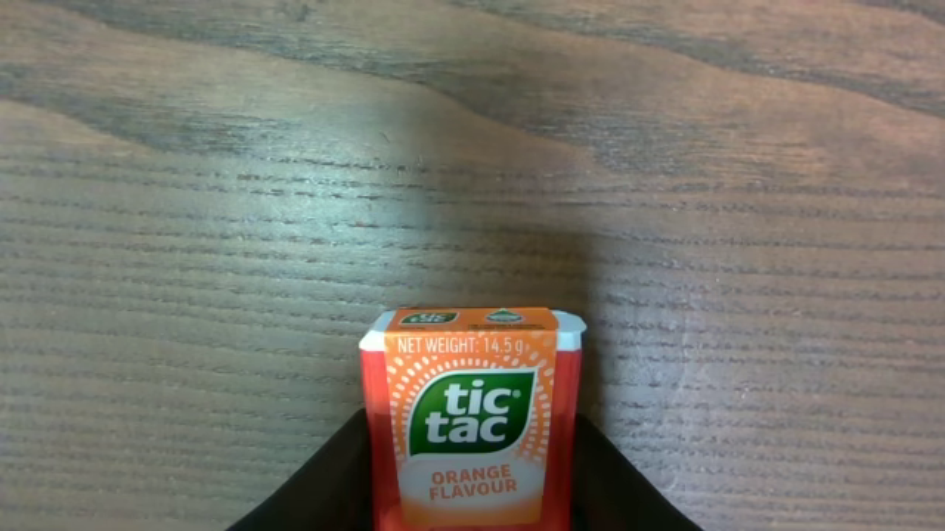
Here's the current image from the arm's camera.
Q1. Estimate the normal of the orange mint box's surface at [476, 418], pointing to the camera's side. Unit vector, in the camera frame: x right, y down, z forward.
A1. (0.02, 0.10, -0.99)

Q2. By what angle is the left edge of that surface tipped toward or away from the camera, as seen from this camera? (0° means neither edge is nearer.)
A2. toward by 1°

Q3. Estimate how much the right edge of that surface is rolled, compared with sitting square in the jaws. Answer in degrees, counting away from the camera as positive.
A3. 4

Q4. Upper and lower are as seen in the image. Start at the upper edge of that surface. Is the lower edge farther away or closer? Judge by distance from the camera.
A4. farther away

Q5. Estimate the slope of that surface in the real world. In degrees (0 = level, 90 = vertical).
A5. 4°

